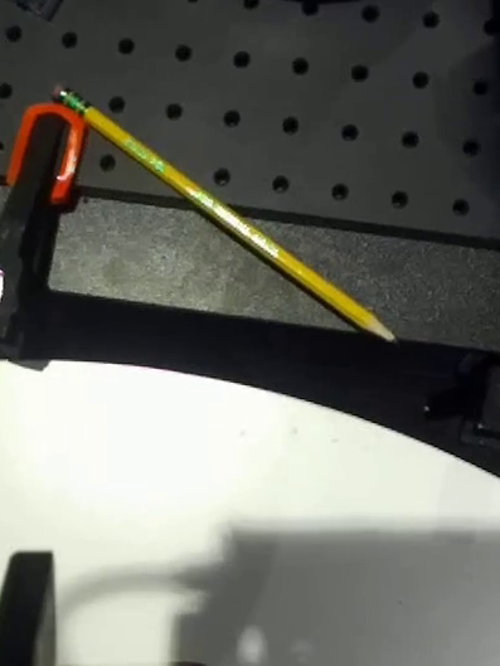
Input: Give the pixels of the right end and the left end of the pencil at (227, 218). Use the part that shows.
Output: (392, 341) and (56, 90)
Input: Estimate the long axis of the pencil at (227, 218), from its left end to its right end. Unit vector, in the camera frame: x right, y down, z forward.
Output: (0.80, 0.60, -0.01)
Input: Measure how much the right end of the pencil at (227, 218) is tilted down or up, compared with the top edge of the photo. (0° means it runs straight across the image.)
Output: down by 37°
